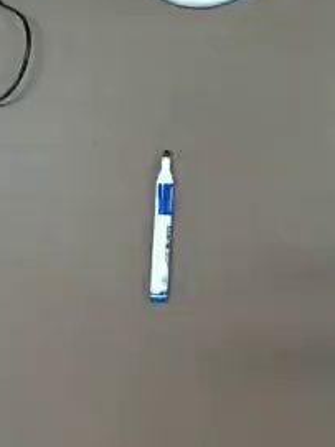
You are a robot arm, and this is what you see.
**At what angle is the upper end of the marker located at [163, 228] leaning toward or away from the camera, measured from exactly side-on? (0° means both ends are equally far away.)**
1° toward

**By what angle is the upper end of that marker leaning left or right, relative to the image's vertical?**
3° right

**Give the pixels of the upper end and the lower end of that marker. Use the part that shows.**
[167, 152] and [158, 302]

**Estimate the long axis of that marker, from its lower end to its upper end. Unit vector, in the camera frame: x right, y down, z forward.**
(0.06, -1.00, -0.01)

